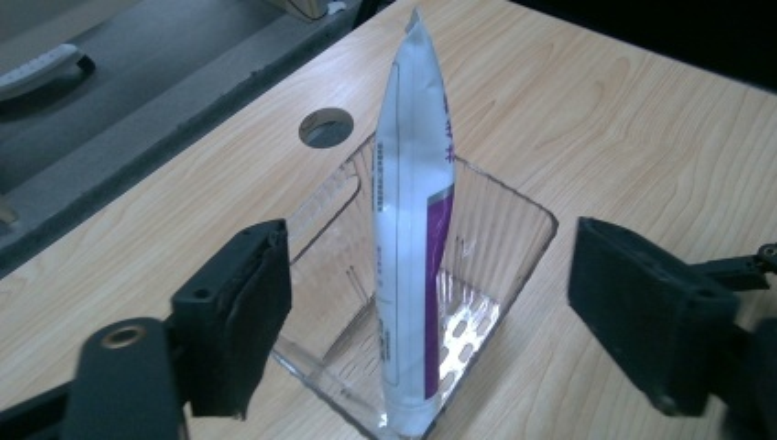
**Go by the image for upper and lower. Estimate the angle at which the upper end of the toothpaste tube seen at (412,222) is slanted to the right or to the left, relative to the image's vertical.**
2° to the right.

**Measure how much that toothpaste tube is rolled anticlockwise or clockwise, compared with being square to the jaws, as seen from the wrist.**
1° clockwise.

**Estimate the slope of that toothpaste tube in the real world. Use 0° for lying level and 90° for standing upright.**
48°.

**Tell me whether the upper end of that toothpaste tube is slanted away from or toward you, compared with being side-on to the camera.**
Toward me.

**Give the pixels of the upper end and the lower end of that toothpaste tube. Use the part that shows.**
(419,10) and (404,435)

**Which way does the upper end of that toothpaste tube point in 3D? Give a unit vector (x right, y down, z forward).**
(0.02, -0.96, -0.28)

